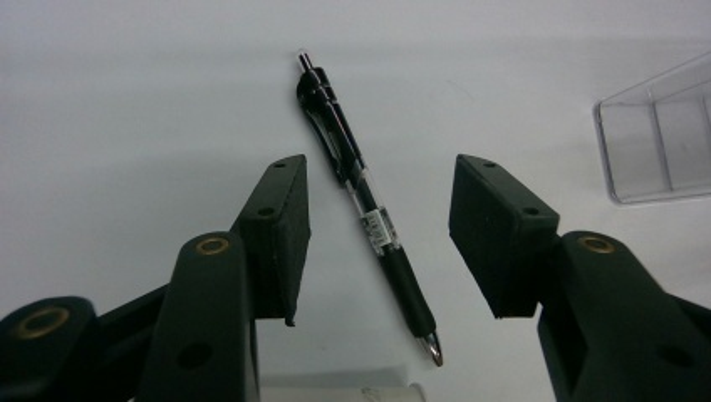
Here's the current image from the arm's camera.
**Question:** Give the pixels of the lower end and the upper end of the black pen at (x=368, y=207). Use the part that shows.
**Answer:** (x=443, y=364) and (x=295, y=55)

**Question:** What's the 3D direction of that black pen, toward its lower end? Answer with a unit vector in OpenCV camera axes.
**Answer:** [0.43, 0.90, -0.03]

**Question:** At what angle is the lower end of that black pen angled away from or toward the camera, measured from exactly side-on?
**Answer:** 0°

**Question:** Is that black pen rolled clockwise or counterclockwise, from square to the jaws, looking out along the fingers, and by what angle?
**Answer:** 27° counterclockwise

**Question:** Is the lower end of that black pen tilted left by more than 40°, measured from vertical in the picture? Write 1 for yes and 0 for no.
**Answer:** 0

